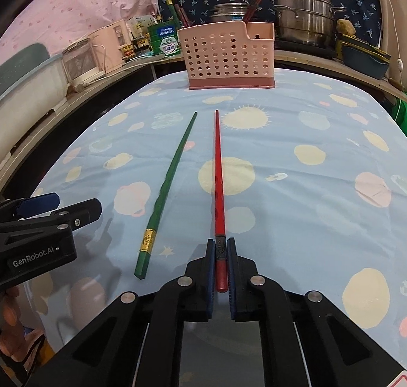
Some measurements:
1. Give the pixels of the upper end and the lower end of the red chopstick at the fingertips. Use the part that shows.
<216, 110> and <222, 292>
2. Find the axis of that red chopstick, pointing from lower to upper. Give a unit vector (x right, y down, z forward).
[0.03, -0.74, 0.67]
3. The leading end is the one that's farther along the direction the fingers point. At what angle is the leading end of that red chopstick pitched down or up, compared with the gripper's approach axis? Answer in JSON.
{"direction": "up", "degrees": 35}
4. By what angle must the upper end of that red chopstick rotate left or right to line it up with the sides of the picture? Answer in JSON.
{"turn": "right", "degrees": 2}
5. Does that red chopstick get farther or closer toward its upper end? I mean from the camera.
Farther
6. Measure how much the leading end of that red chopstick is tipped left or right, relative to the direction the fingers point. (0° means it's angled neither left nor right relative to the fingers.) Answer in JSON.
{"direction": "left", "degrees": 2}
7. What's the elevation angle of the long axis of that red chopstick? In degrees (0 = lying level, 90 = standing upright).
3°
